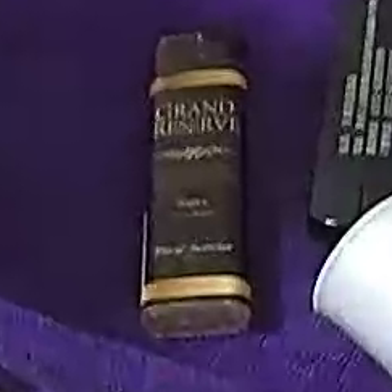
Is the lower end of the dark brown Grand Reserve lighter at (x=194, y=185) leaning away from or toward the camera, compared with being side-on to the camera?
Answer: Toward
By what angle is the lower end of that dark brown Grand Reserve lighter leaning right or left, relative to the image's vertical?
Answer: 1 deg left
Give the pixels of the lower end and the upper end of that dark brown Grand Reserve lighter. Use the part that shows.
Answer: (x=194, y=338) and (x=197, y=32)
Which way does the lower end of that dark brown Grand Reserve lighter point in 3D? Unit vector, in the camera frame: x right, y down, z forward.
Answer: x=-0.01, y=0.82, z=-0.57
